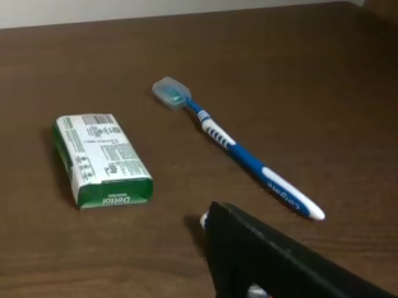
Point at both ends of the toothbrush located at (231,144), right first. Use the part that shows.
(319,222) and (159,80)

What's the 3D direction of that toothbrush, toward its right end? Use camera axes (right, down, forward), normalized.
(0.53, 0.59, -0.61)

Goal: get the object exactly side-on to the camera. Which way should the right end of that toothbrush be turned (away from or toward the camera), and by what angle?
turn it away from the camera by 37°

